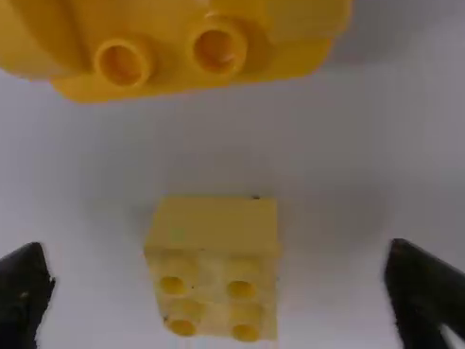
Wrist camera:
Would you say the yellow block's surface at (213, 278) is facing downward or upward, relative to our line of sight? Down
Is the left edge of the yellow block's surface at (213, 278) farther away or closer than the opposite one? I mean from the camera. Farther away
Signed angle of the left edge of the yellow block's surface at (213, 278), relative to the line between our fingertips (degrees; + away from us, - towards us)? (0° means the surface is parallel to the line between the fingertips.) 7
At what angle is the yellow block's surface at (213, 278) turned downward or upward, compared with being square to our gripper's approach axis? 0 deg
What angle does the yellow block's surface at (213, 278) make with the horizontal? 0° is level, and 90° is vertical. 5 deg
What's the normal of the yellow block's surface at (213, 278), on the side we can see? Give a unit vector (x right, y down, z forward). (-0.09, 0.55, -0.83)
